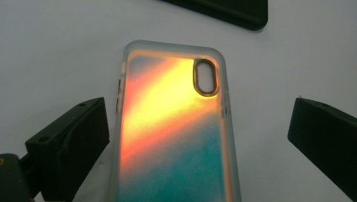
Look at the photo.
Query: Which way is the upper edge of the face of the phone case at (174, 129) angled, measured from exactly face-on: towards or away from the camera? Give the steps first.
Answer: Normal (right, down, forward): [0.19, -0.36, -0.91]
Result: Away from the camera.
